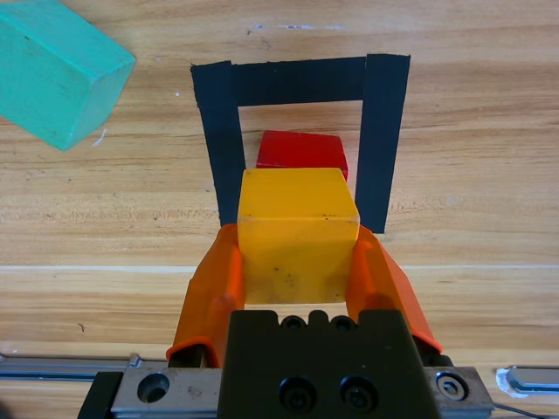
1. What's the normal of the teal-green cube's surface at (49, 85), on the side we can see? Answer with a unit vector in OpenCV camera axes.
[-0.04, 0.55, -0.84]
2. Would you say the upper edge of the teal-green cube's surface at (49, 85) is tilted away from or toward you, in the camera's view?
Toward.
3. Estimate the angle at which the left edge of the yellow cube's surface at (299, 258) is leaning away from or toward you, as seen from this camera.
Toward by 4 degrees.
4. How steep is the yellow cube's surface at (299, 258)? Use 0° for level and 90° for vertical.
4 degrees.
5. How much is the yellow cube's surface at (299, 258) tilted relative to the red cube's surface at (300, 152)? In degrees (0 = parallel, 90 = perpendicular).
82 degrees.
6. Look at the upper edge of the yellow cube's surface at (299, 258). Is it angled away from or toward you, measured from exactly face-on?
Toward.
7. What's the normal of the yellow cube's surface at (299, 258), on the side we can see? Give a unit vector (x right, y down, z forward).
[0.01, 0.52, -0.85]
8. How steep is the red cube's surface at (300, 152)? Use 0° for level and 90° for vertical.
84 degrees.
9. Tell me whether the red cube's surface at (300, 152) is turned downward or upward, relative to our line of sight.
Up.
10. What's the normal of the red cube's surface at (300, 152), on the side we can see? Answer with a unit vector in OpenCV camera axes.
[0.06, -0.77, -0.63]
